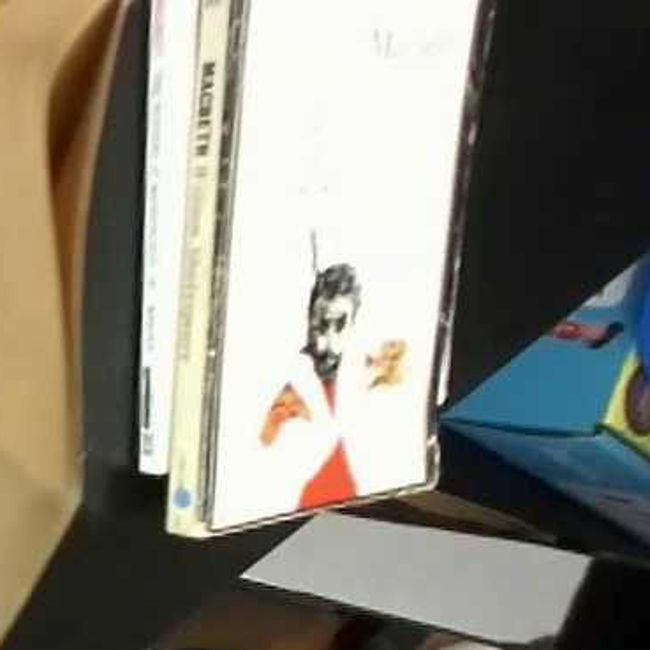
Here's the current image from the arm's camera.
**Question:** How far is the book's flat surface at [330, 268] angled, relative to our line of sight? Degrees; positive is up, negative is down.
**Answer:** -7

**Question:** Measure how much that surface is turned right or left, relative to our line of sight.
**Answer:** 52° right

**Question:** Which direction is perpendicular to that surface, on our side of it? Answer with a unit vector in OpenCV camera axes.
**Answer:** [0.78, 0.11, -0.62]

